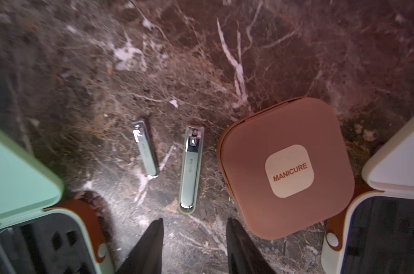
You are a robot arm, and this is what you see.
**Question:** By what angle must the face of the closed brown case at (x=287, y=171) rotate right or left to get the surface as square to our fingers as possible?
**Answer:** Turn it 1 degree left.

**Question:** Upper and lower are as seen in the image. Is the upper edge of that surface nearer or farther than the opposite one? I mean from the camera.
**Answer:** Nearer.

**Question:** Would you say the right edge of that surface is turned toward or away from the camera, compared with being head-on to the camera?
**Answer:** Away from the camera.

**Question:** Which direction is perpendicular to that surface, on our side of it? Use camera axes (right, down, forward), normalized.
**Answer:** [0.11, 0.07, -0.99]

